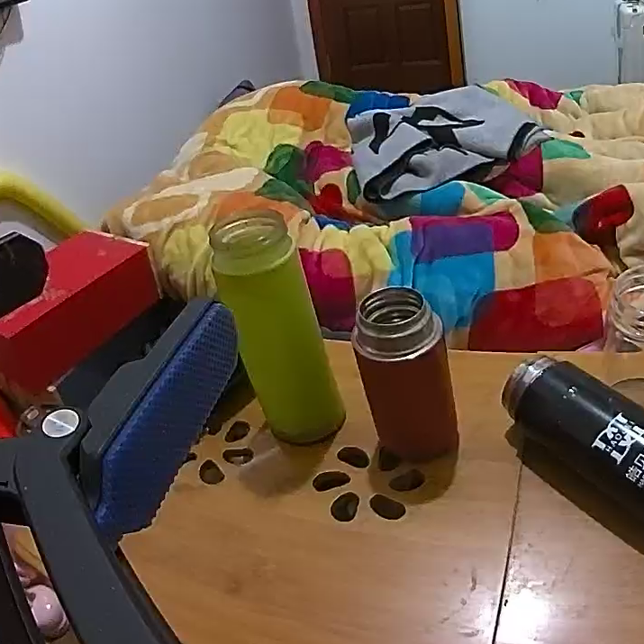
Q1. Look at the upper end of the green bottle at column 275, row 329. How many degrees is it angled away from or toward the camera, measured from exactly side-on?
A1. Toward the camera by 33°

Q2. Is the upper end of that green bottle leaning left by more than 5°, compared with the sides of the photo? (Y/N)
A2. Y

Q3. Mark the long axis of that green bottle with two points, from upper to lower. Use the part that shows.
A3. column 244, row 213 and column 313, row 441

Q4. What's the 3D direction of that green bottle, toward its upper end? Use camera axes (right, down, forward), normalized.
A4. (-0.20, -0.82, -0.53)

